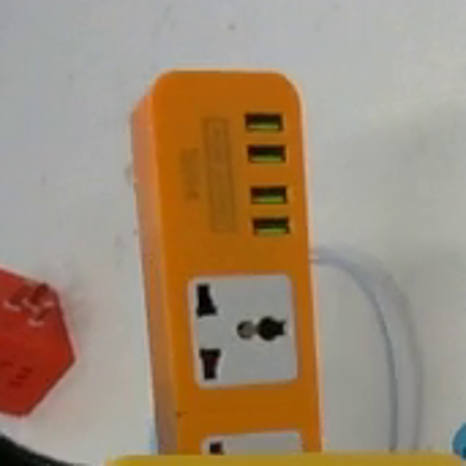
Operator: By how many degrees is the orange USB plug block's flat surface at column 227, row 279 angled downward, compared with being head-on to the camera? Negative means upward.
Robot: -5
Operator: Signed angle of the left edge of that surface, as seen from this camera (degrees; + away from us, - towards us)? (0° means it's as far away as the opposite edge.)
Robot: -11
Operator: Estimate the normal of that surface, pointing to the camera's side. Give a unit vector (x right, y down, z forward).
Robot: x=0.19, y=-0.13, z=-0.97
